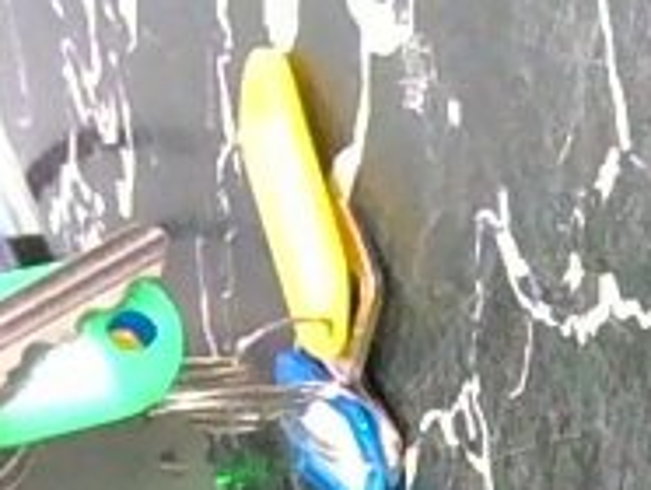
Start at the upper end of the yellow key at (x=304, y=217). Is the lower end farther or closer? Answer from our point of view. closer
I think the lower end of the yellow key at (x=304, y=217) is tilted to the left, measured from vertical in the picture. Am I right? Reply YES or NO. NO
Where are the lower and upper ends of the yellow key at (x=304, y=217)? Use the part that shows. (x=357, y=371) and (x=248, y=52)
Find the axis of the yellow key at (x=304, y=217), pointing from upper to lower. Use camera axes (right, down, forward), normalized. (0.28, 0.92, -0.28)
